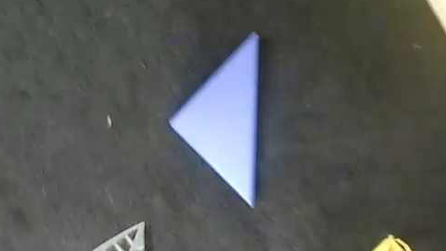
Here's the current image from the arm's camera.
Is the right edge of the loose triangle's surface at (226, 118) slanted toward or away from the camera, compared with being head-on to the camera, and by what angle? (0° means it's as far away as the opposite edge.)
toward the camera by 3°
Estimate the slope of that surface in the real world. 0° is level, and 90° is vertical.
1°
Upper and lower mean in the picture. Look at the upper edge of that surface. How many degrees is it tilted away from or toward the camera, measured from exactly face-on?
toward the camera by 7°
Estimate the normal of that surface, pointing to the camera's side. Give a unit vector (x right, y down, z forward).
x=-0.05, y=0.14, z=-0.99
